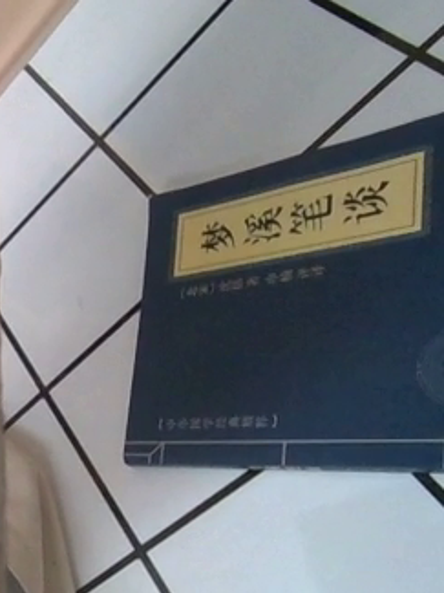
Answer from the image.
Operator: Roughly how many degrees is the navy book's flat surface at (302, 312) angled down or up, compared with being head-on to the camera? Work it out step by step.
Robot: Normal (right, down, forward): x=-0.41, y=-0.36, z=-0.84
Result: 22° up
